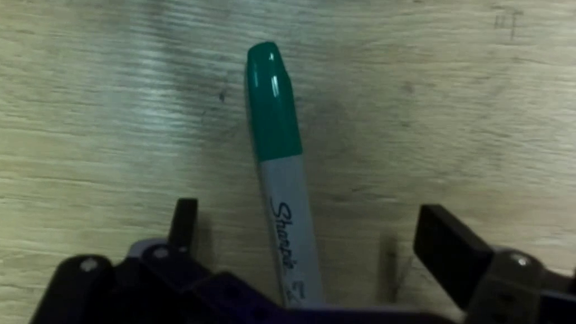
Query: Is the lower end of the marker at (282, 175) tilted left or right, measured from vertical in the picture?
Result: Right.
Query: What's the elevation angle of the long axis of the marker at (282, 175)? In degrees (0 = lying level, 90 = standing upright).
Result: 1°.
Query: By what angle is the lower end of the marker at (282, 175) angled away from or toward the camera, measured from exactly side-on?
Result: 2° away.
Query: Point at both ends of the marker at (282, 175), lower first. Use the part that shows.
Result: (302, 308) and (261, 43)
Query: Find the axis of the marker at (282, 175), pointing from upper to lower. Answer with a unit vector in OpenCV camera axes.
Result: [0.16, 0.99, 0.01]
